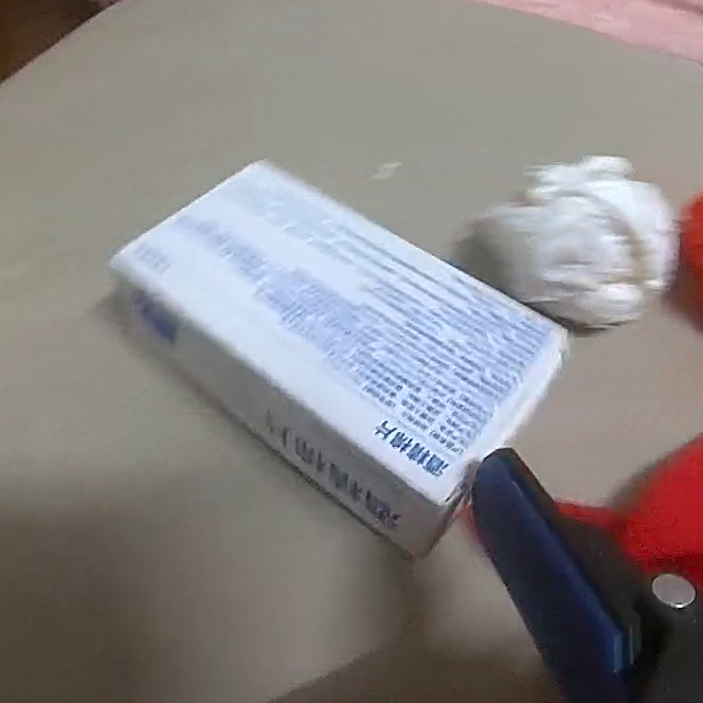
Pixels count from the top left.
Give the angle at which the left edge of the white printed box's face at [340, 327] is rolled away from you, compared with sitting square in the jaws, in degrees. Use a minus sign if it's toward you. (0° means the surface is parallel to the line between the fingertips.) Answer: 8
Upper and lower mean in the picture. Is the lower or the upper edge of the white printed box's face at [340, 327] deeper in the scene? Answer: Upper
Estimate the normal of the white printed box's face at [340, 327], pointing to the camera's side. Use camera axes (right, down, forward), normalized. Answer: [0.03, -0.59, -0.81]
